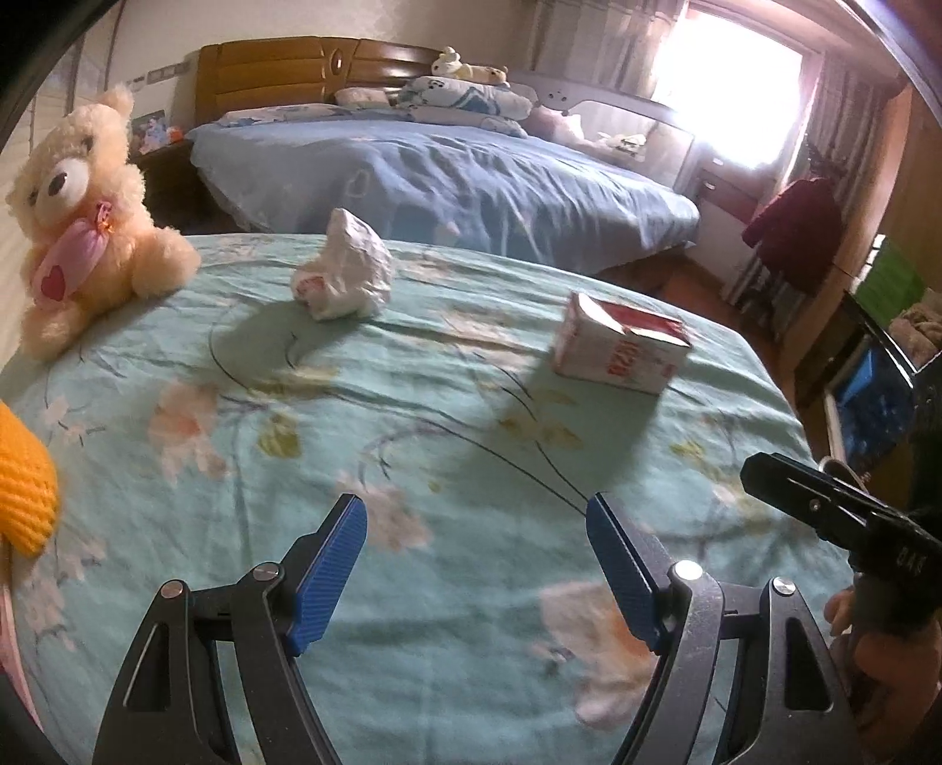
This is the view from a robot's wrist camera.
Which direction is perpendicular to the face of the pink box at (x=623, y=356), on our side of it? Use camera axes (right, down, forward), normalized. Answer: [-0.08, 0.68, -0.73]
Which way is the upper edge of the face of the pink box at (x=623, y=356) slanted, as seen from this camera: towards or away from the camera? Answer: towards
